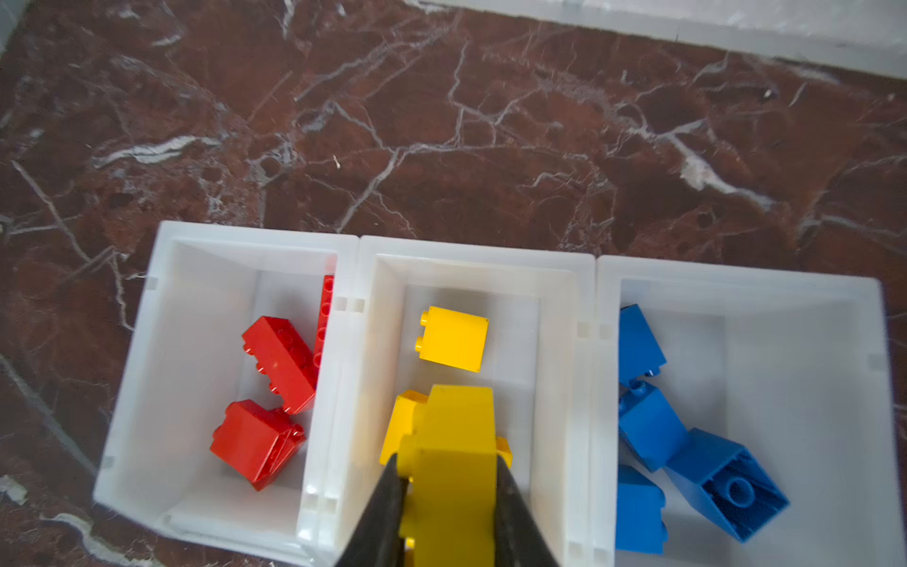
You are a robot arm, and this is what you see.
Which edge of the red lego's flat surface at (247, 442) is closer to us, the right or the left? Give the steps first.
Normal (right, down, forward): x=-0.09, y=-0.18, z=-0.98
Result: The right edge.
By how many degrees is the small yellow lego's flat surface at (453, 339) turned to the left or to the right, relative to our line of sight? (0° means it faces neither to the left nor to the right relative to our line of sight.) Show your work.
Normal (right, down, forward): x=-0.09, y=-0.16, z=-0.98
Result: To the left by 5°.
